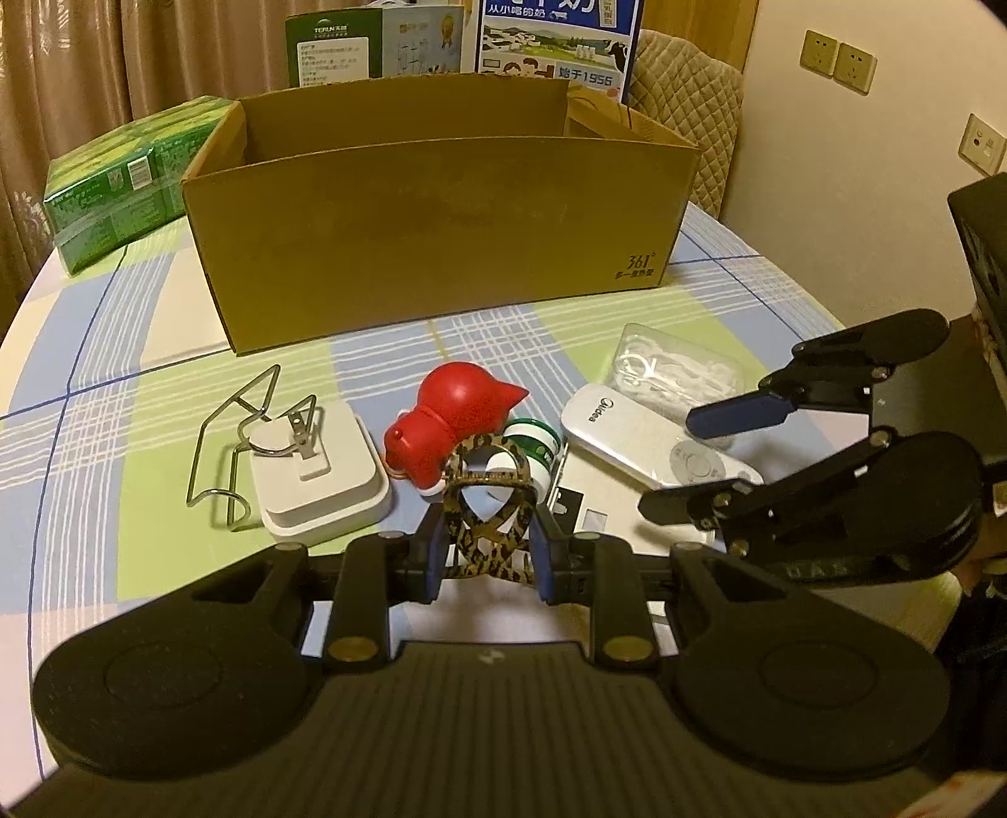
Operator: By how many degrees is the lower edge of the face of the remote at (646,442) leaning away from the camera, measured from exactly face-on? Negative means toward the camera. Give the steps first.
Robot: Normal (right, down, forward): (0.06, -0.62, -0.78)
Result: -37
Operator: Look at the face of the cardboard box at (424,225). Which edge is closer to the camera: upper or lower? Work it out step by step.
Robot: Normal (right, down, forward): (0.33, 0.76, -0.56)
Result: Upper
